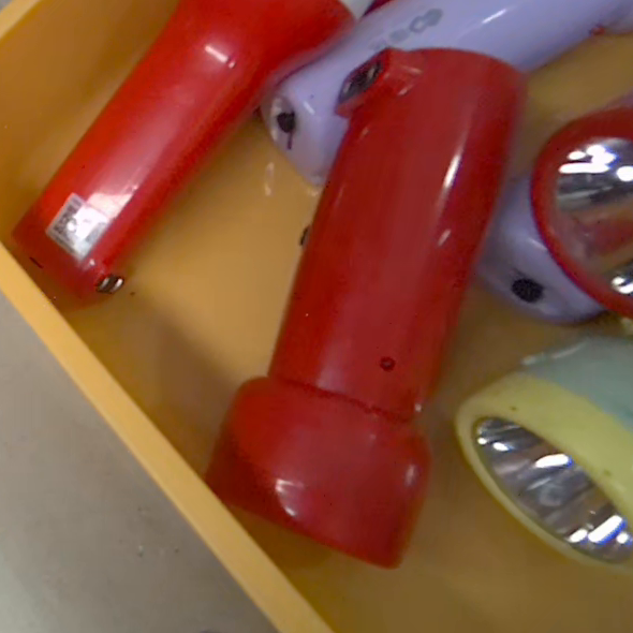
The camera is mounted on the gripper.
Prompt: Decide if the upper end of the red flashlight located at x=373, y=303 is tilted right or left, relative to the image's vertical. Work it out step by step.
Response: Ends: upper x=452, y=50; lower x=300, y=534
Result: right

